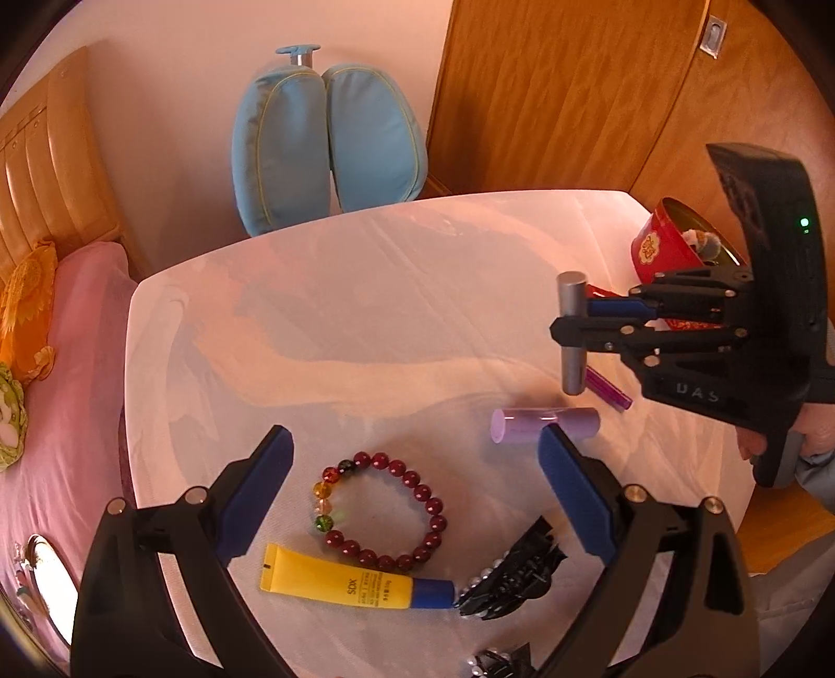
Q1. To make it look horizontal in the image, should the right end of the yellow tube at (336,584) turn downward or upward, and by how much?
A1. turn it up by 11 degrees

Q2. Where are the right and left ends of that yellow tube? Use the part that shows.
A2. (412,595) and (263,565)

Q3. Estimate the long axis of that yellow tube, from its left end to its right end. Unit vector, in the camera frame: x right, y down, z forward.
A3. [1.00, 0.10, -0.02]

